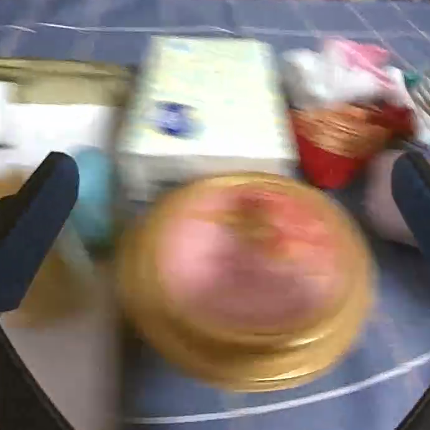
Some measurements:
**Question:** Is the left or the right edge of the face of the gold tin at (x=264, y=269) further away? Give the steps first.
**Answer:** Normal (right, down, forward): x=0.07, y=-0.54, z=-0.84
Result: right

